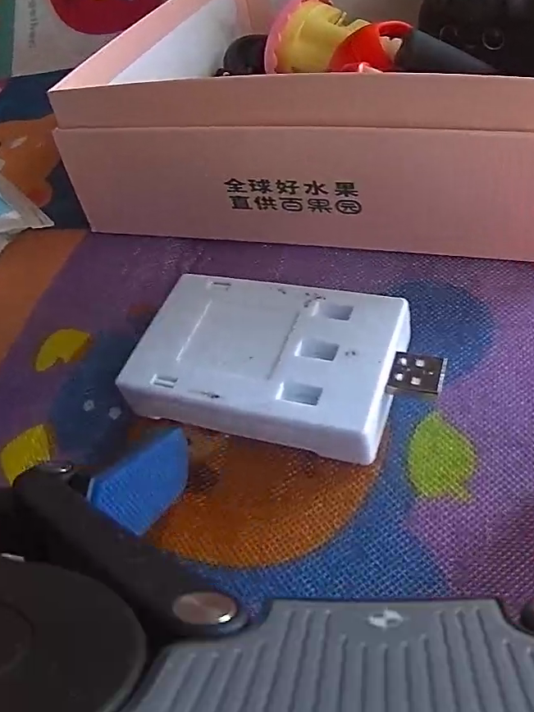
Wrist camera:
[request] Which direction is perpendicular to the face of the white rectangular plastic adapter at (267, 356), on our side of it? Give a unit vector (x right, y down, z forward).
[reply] x=-0.22, y=-0.62, z=-0.75
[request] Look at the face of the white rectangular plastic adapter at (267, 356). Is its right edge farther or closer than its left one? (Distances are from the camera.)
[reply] closer
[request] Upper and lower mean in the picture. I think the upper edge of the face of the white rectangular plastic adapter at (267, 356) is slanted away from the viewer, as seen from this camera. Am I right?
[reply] yes
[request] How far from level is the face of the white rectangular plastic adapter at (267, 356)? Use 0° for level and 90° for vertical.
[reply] 1 degree
